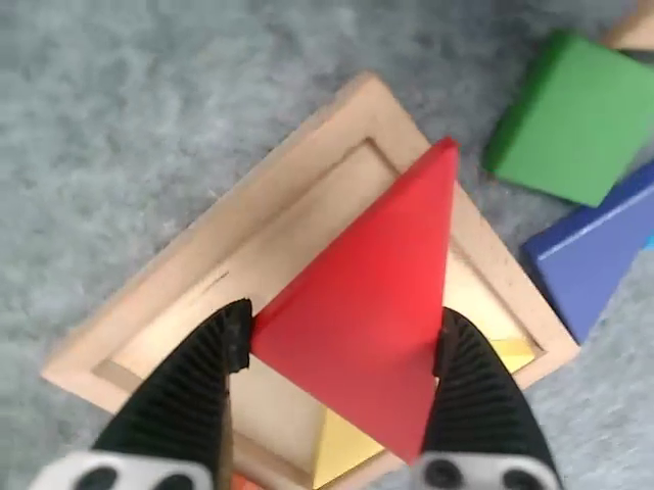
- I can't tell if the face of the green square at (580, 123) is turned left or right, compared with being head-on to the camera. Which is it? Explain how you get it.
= Normal (right, down, forward): [0.20, 0.56, -0.80]
Result: Right
